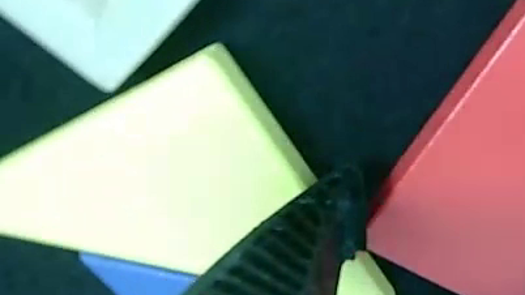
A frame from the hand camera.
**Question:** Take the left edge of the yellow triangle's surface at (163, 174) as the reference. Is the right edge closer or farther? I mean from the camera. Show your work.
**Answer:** Normal (right, down, forward): x=-0.17, y=0.49, z=-0.85
Result: closer

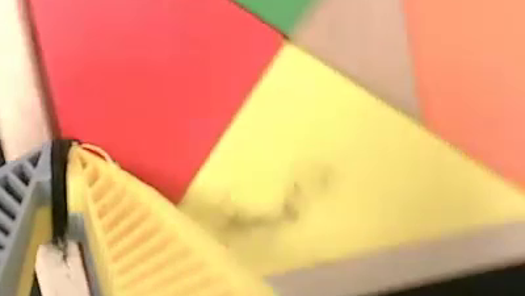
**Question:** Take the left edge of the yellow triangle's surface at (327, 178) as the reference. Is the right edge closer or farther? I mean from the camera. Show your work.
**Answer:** Normal (right, down, forward): x=0.28, y=0.25, z=-0.92
Result: farther

